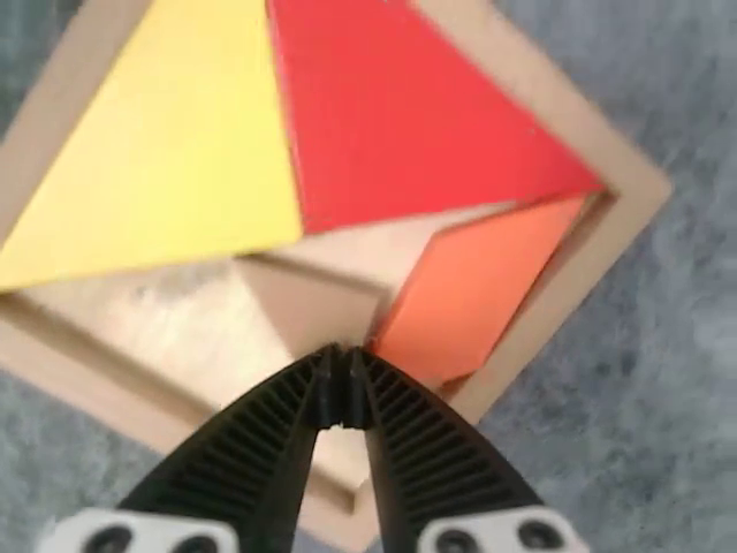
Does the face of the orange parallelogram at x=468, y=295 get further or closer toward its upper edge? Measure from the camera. Closer
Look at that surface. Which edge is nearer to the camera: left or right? Left
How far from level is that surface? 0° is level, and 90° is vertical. 2°
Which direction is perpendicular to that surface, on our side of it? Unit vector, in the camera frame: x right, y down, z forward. (0.10, 0.30, -0.95)
